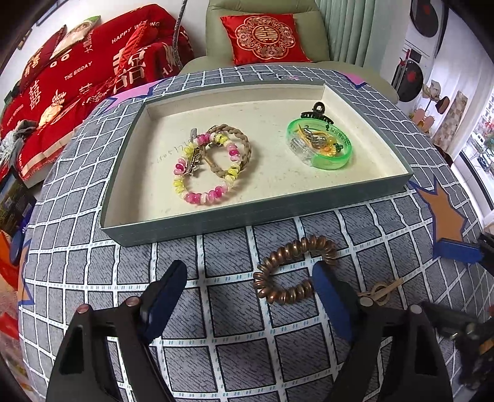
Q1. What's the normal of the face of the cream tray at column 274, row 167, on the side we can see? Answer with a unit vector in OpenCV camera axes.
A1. [-0.01, -0.57, -0.82]

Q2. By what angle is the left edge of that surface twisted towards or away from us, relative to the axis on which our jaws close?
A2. 1° away

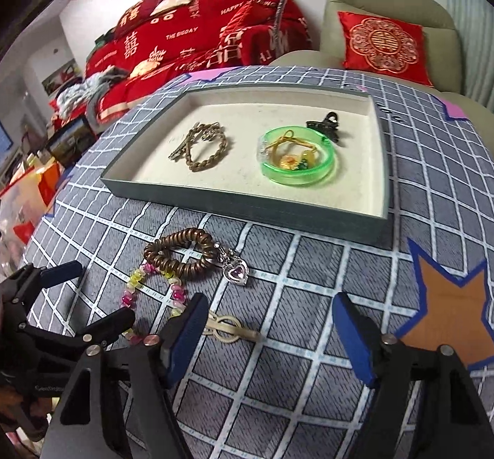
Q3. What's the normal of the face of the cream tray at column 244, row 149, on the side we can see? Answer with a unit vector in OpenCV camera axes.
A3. [-0.19, -0.52, -0.83]

